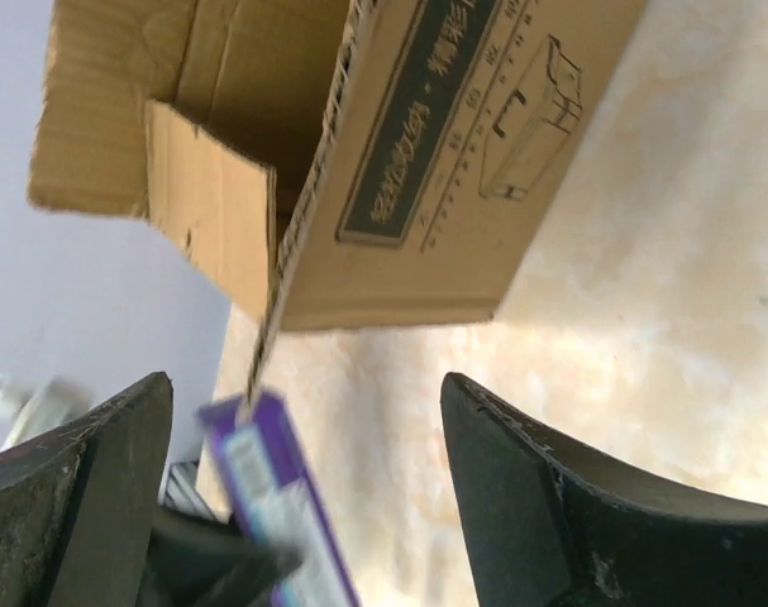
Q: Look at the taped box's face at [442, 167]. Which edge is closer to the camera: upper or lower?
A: the upper edge
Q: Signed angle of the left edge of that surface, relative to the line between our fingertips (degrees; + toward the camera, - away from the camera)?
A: 35
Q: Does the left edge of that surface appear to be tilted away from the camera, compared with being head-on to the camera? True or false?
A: false
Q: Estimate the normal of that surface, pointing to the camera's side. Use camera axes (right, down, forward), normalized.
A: [0.65, 0.48, -0.59]
